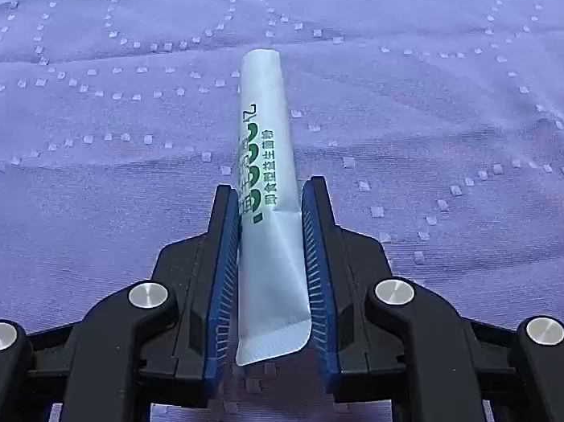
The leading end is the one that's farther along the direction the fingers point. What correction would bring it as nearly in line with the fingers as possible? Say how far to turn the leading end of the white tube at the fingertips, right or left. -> turn it right by 3°
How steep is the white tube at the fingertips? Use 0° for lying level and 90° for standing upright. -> 1°
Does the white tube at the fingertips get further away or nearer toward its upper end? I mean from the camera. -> further away
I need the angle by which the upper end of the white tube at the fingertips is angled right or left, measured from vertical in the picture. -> left by 3°
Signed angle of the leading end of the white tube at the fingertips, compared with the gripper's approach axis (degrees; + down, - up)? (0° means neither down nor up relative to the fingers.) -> -32
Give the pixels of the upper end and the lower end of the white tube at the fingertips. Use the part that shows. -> (259, 50) and (278, 363)
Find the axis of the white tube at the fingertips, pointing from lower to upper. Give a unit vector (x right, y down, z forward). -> (-0.07, -0.88, 0.46)
